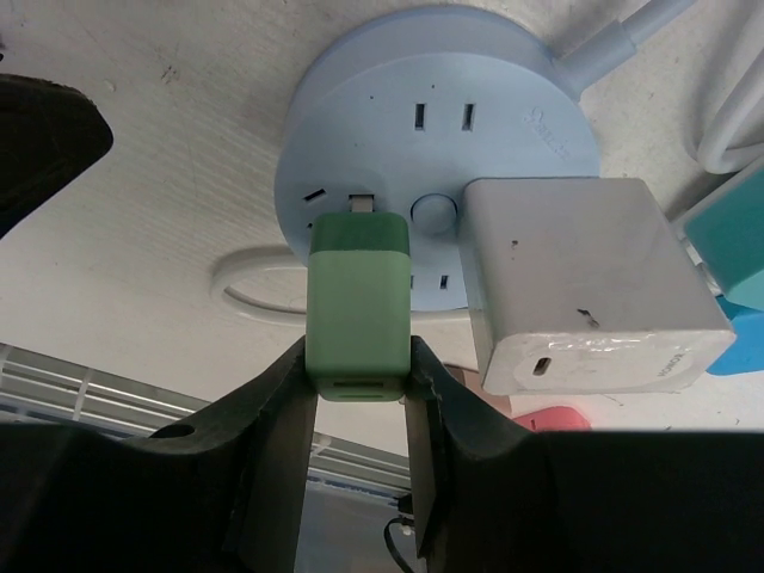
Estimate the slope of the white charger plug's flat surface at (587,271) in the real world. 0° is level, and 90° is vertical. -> 89 degrees
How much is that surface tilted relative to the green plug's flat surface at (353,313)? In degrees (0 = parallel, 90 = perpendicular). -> 26 degrees
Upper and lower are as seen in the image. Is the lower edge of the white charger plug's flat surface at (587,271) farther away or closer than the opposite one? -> closer
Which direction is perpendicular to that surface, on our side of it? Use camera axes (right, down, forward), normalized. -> (-0.02, -0.64, -0.77)
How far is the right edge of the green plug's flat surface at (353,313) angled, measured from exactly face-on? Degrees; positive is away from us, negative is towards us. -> -6
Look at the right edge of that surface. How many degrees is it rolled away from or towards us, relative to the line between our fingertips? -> 2 degrees towards us
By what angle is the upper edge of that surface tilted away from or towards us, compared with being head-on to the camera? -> 10 degrees away from us
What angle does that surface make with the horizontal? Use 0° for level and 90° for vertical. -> 63 degrees
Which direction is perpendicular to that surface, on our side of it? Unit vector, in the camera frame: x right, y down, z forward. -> (-0.04, -0.23, -0.97)
